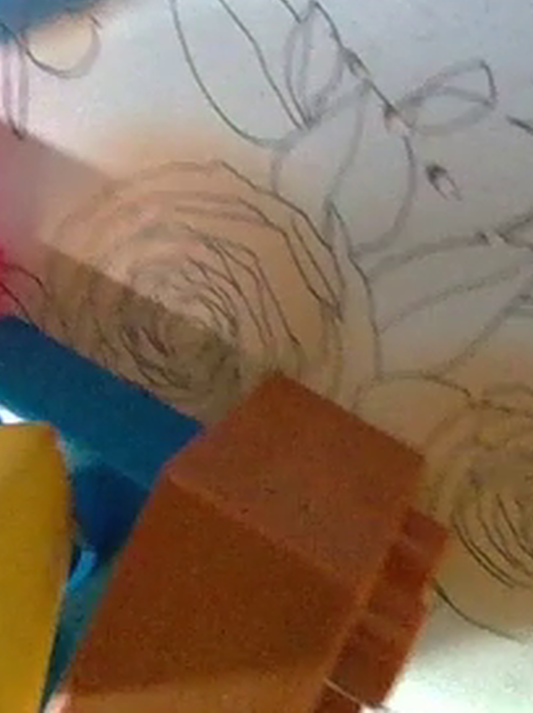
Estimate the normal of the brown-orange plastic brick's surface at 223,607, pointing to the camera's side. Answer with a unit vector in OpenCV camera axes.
[-0.16, 0.15, -0.98]
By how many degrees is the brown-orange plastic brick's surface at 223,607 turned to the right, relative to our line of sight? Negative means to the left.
-12
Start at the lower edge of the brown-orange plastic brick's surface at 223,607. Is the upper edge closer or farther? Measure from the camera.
closer
